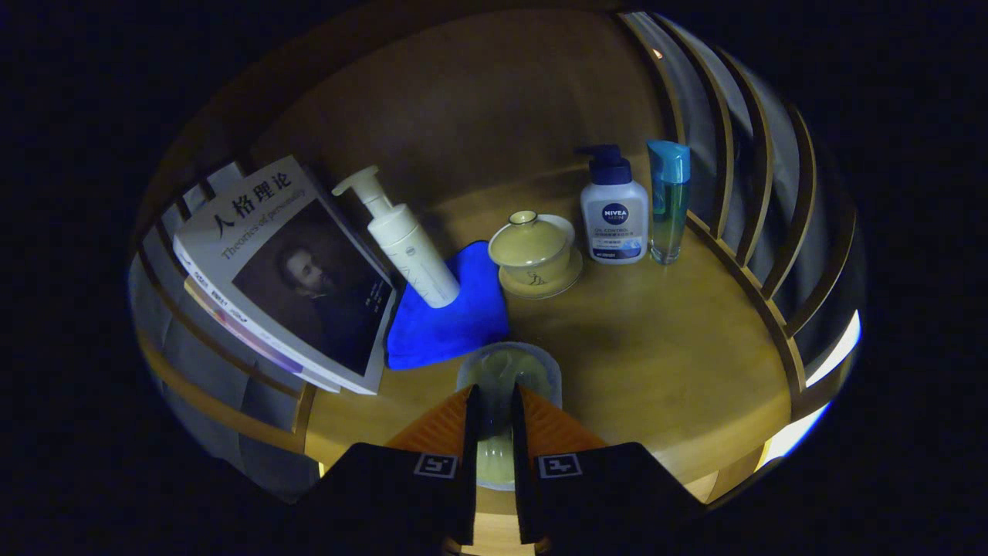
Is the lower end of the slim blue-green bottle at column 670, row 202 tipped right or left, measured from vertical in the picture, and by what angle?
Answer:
left by 3 degrees
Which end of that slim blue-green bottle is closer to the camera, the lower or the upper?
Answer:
the upper end
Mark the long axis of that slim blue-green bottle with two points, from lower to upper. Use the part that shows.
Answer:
column 661, row 264 and column 669, row 141
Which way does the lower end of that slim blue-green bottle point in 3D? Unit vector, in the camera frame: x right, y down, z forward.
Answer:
x=0.36, y=0.63, z=0.69
